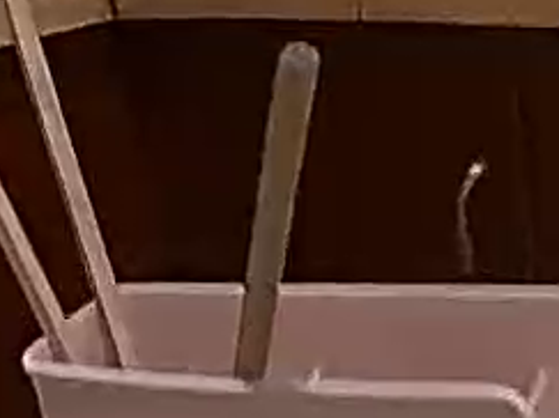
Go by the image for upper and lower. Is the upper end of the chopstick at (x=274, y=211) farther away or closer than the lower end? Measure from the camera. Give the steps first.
Ends: upper (x=302, y=42); lower (x=248, y=380)
Axis, lower to upper (right, down, forward): x=0.12, y=-0.76, z=-0.64
Result: closer
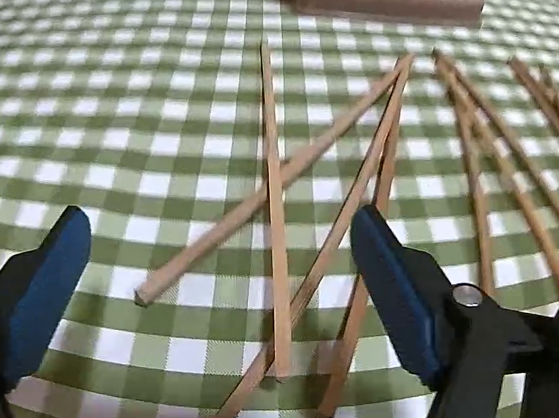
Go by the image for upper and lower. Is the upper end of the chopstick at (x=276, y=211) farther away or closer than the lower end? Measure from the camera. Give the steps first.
Ends: upper (x=263, y=42); lower (x=283, y=378)
Axis, lower to upper (right, down, forward): x=-0.06, y=-0.79, z=0.61
Result: farther away
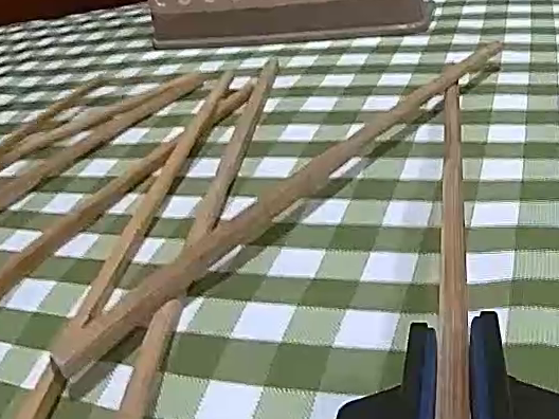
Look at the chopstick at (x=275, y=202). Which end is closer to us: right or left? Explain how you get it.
Ends: right (x=500, y=42); left (x=59, y=368)
Axis, left to right (right, down, forward): x=0.66, y=-0.49, z=0.57
Result: left
